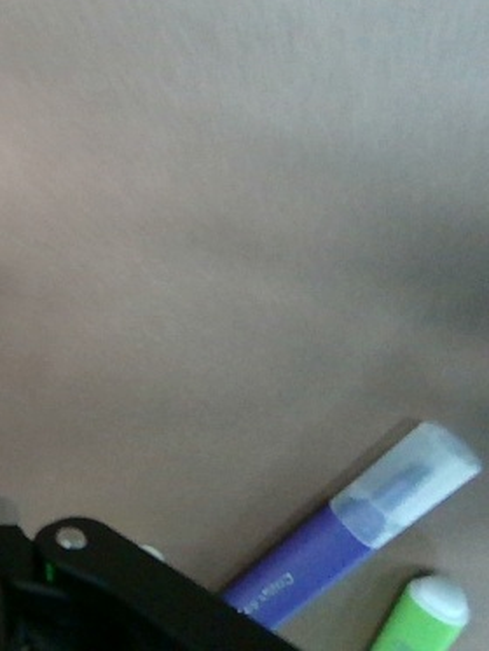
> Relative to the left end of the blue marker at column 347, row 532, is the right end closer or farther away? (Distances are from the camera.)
Closer.
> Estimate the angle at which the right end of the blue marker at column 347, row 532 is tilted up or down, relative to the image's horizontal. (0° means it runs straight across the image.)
39 deg up.
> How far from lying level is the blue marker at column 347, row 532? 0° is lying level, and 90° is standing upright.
2 deg.
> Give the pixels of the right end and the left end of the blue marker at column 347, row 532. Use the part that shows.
column 460, row 441 and column 240, row 618
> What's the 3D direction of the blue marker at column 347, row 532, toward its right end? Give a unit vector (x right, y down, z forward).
[0.63, -0.73, -0.27]
